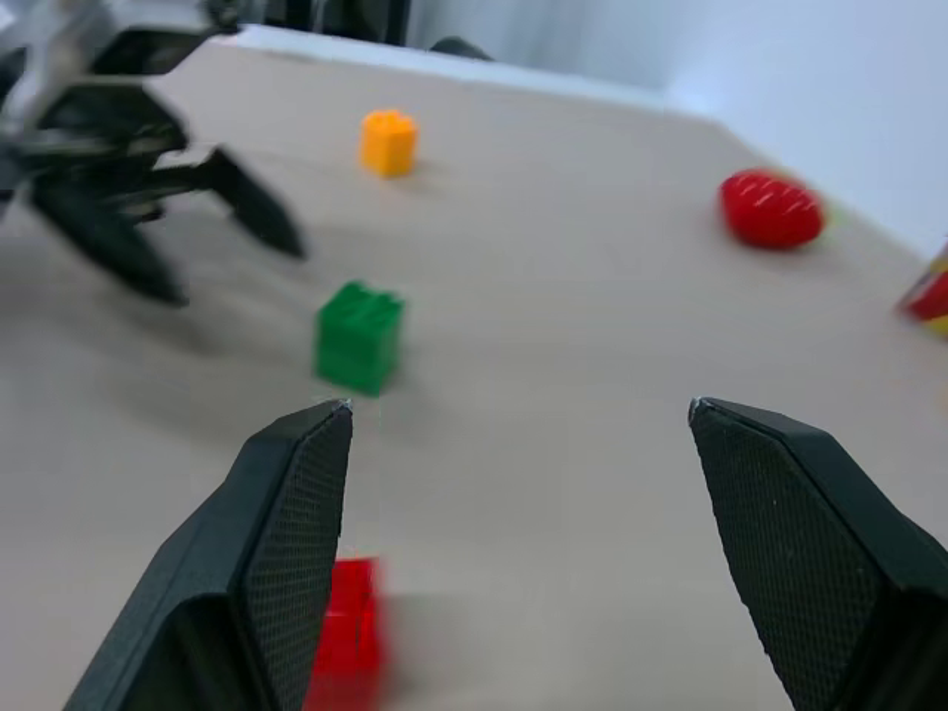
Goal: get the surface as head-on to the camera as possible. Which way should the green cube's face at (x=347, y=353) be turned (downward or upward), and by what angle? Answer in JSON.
{"turn": "up", "degrees": 38}
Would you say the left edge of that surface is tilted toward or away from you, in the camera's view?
Away
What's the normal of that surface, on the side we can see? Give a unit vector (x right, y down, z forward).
x=-0.25, y=0.56, z=-0.79
